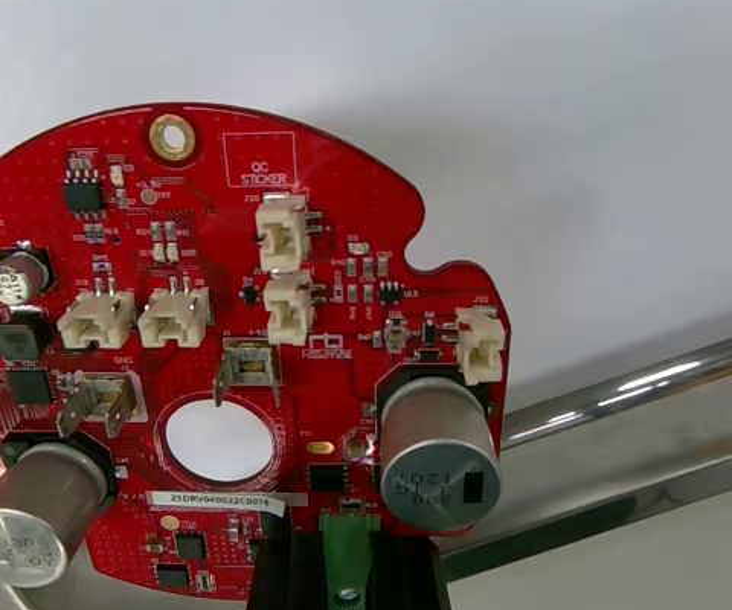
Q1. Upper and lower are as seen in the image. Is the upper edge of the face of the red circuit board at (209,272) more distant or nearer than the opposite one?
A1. Nearer.

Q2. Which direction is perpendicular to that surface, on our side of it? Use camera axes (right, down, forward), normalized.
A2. x=0.00, y=0.42, z=-0.91

